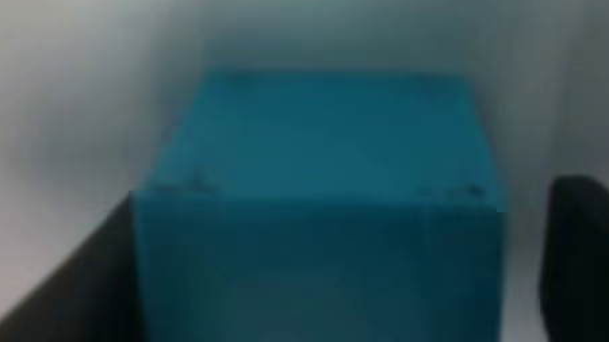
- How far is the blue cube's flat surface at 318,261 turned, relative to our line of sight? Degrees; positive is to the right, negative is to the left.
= -4
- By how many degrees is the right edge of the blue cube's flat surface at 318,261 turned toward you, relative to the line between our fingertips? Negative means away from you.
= 4
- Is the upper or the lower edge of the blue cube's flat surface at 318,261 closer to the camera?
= Upper
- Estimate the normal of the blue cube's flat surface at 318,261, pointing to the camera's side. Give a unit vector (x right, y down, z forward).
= [-0.08, 0.38, -0.92]
